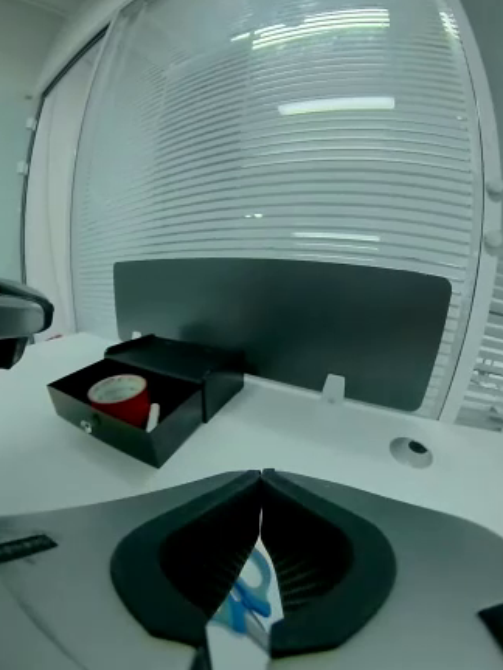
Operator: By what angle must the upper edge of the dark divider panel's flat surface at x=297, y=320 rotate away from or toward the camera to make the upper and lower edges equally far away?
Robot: Turn it away from the camera by 10°.
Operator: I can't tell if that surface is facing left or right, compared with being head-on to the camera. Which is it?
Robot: Left.
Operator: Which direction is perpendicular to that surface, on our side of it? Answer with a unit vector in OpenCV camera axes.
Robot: [-0.45, 0.23, -0.86]
